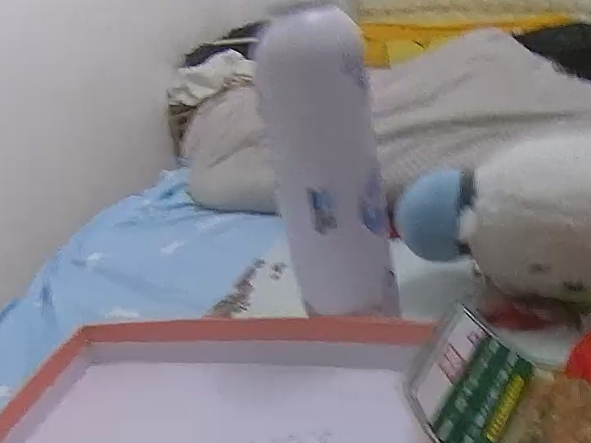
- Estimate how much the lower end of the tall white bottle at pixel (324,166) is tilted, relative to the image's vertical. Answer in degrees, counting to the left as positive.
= -9
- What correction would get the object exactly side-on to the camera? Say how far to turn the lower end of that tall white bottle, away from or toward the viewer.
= turn it 15 deg toward the viewer
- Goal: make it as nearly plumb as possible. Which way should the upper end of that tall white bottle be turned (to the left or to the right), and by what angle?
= turn it 2 deg right
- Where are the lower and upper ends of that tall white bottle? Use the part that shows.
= (355,325) and (304,9)
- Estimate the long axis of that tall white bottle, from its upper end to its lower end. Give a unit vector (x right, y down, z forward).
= (0.24, 0.92, 0.31)
